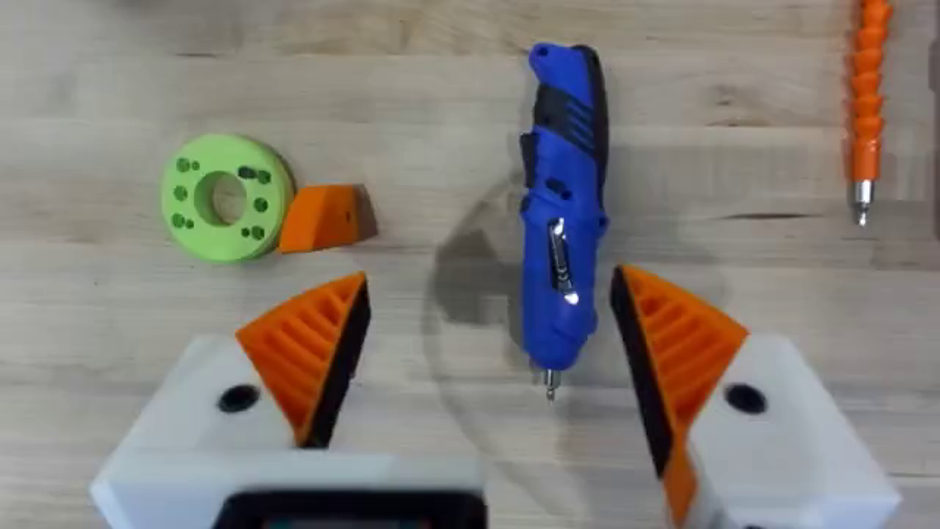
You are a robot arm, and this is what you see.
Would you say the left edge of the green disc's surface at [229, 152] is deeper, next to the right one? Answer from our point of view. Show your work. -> Normal (right, down, forward): [-0.10, 0.10, -0.99]
Result: yes
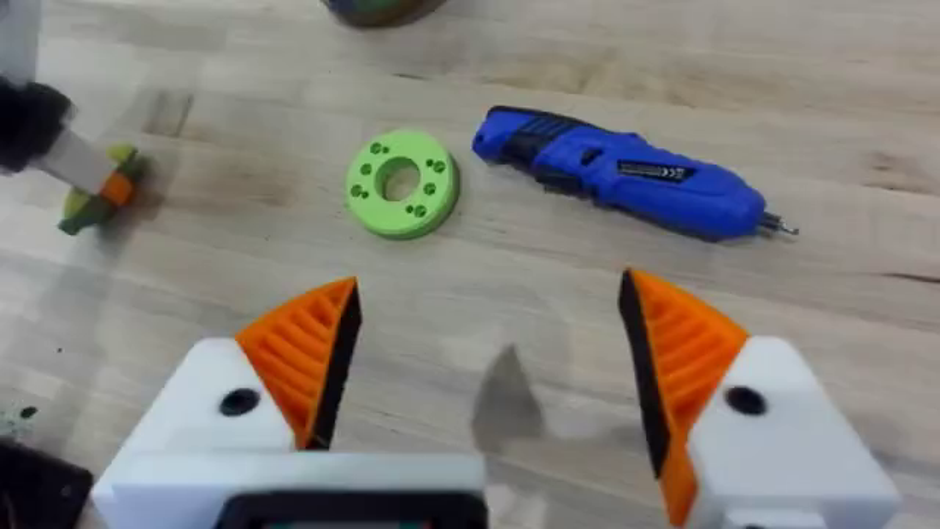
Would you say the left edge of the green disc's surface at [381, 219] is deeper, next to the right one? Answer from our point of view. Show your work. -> Normal (right, down, forward): [-0.22, -0.25, -0.94]
Result: yes
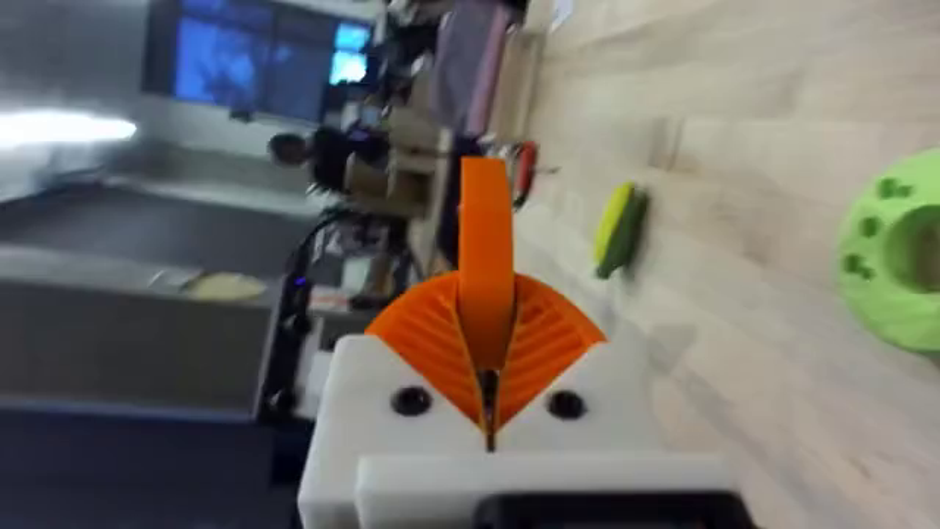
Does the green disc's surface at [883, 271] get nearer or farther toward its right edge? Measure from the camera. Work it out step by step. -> Normal (right, down, forward): [-0.96, -0.15, -0.23]
Result: nearer
